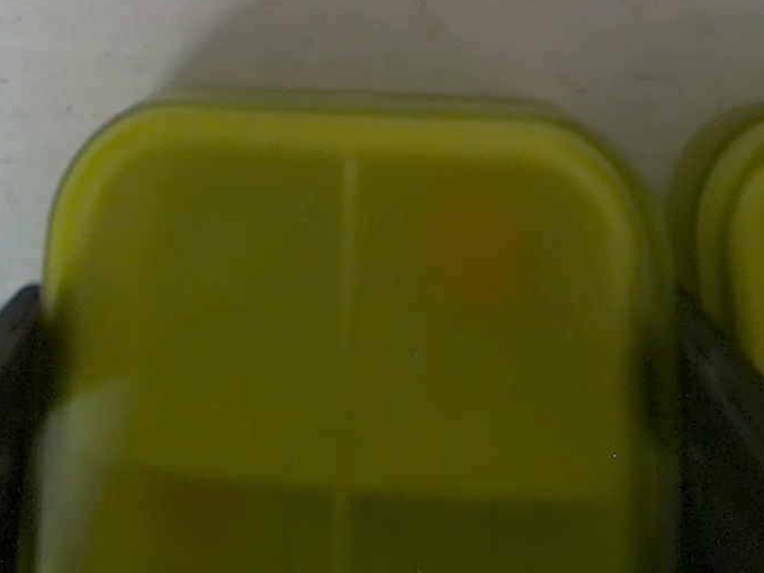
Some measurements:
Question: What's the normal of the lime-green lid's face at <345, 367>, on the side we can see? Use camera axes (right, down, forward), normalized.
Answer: (-0.02, 0.25, -0.97)

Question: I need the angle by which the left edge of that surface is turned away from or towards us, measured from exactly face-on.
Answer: 4 deg away from us

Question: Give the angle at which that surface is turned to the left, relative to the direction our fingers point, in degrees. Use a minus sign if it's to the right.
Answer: 4

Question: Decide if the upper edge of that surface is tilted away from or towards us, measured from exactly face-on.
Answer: towards us

